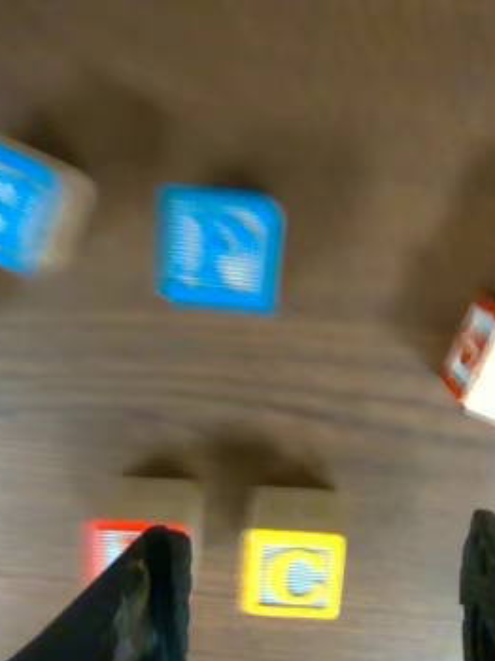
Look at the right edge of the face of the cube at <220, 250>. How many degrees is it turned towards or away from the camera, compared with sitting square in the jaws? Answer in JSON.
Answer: {"direction": "away", "degrees": 1}
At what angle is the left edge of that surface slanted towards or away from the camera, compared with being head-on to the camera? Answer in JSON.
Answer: {"direction": "away", "degrees": 7}
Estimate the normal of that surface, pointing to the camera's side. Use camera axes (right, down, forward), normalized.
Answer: (-0.08, 0.20, -0.98)
